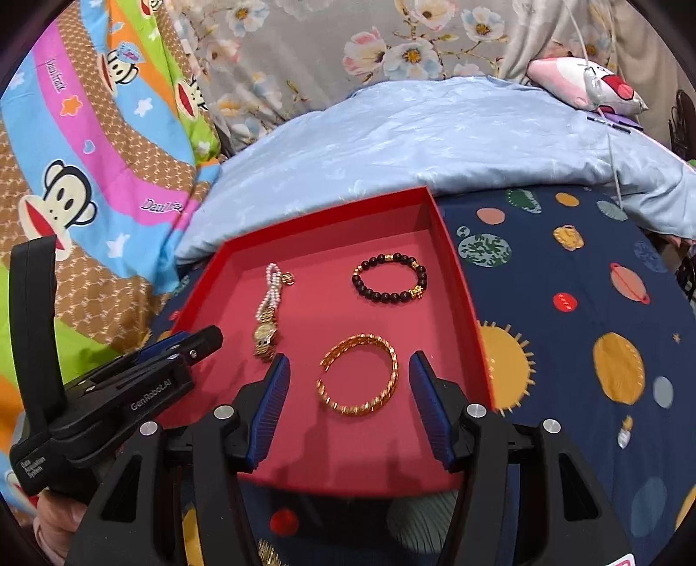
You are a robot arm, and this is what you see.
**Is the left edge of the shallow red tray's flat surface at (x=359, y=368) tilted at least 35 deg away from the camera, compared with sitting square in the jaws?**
no

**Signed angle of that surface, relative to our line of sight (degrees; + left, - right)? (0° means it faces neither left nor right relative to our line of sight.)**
18

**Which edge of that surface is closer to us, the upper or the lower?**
the lower edge

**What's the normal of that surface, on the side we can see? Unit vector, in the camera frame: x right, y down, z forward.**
x=-0.32, y=-0.69, z=-0.65

